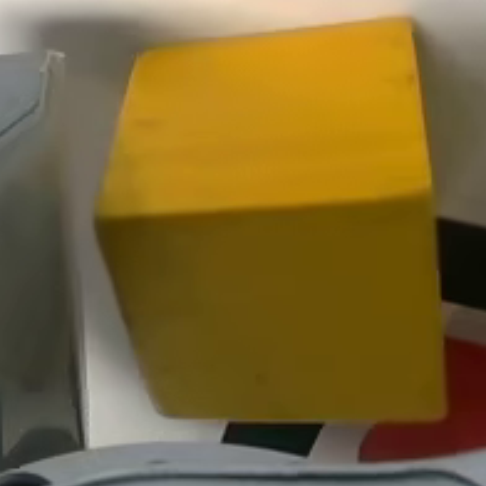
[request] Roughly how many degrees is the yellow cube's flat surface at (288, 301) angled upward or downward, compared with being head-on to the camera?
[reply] Down by 43°
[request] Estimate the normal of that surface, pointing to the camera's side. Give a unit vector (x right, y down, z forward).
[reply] [-0.03, 0.64, -0.76]
